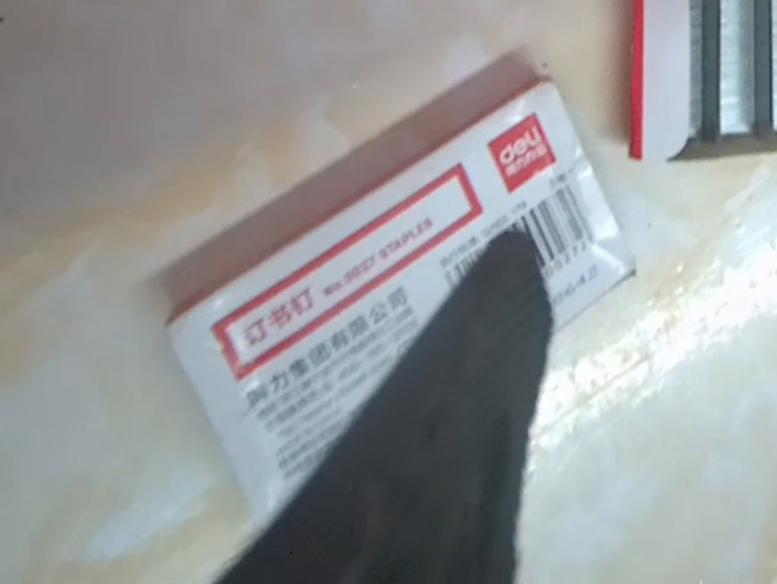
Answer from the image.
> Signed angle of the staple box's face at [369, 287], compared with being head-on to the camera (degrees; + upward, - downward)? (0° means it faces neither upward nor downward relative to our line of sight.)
-15
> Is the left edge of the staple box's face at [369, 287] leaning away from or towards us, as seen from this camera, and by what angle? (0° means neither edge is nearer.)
6° towards.
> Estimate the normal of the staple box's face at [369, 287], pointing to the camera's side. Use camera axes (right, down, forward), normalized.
x=0.12, y=0.26, z=-0.96
